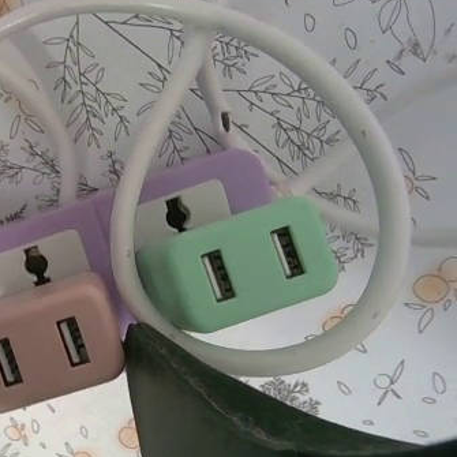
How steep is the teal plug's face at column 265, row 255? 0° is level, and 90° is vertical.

3 deg

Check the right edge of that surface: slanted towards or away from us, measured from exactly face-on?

away

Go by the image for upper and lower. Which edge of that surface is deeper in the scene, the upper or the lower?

lower

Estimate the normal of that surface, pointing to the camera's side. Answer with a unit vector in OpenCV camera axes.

[0.25, 0.16, -0.96]

